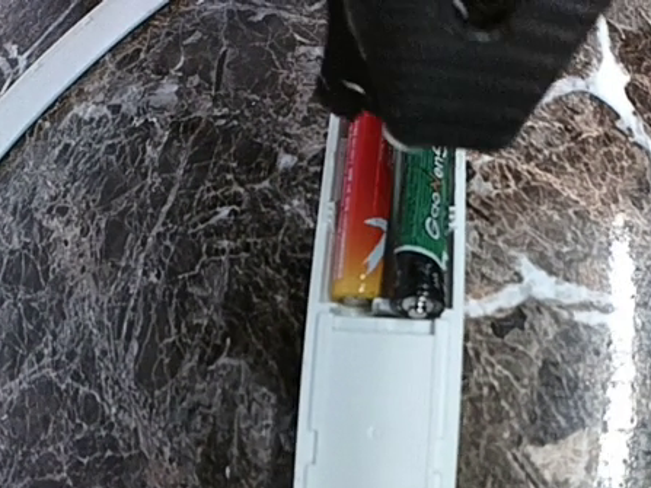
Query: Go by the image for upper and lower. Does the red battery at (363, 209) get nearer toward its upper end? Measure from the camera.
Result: No
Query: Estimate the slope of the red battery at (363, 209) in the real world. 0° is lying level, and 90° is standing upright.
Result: 3°
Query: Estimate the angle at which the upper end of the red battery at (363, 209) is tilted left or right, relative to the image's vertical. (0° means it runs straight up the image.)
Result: 5° right
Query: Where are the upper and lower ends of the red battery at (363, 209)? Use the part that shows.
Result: (372, 113) and (354, 305)
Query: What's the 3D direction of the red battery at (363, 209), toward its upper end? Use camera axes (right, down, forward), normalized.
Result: x=0.10, y=-0.91, z=0.40
